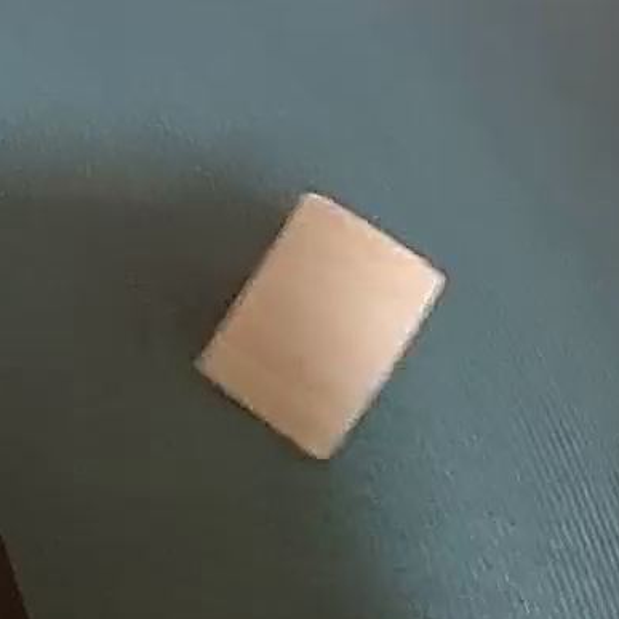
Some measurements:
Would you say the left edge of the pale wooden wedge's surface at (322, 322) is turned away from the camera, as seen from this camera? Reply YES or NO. YES
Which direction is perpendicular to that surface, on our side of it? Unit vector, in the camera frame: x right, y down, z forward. [-0.26, -0.19, -0.95]
